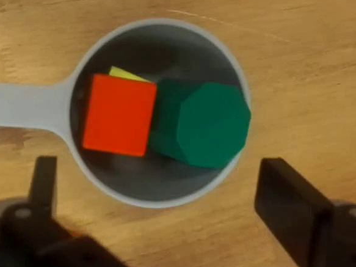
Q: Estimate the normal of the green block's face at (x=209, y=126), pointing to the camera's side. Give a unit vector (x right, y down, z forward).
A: (0.32, 0.19, -0.93)
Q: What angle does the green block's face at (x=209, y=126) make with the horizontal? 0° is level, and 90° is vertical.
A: 5°
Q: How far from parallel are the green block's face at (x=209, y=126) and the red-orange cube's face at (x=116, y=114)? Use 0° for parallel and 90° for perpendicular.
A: 3°
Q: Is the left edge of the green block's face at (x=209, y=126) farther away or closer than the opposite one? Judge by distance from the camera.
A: Closer
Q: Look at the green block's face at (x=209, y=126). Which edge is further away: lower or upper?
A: Lower
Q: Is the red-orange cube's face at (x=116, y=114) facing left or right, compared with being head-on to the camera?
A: Right
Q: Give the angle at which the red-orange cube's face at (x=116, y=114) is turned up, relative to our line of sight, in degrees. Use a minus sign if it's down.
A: -6
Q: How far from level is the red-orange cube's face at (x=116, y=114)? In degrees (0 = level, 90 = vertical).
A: 3°
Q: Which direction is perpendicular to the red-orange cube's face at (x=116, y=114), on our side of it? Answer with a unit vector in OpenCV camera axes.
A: (0.29, 0.15, -0.94)
